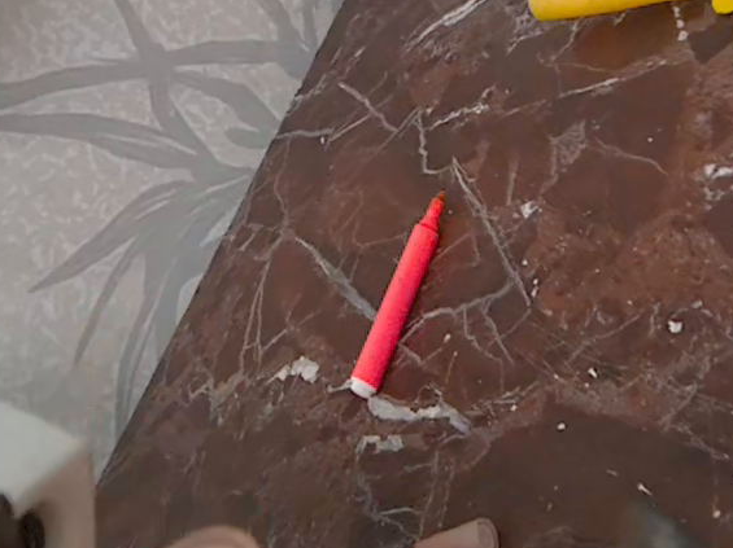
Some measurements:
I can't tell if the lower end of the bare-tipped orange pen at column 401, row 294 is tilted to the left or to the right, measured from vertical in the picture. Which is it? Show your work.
Ends: lower column 360, row 396; upper column 440, row 196
Result: left
